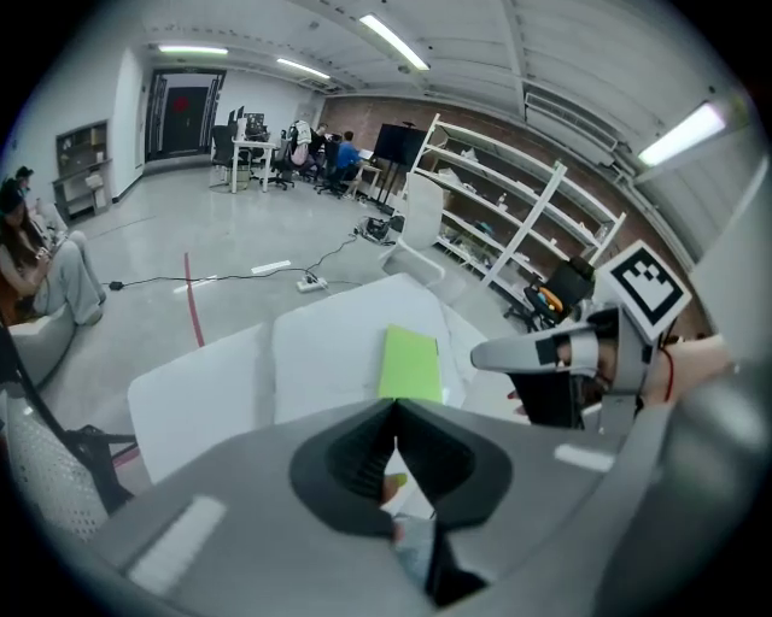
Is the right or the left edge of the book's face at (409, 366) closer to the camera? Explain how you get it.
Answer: Normal (right, down, forward): (0.33, -0.70, -0.63)
Result: Left.
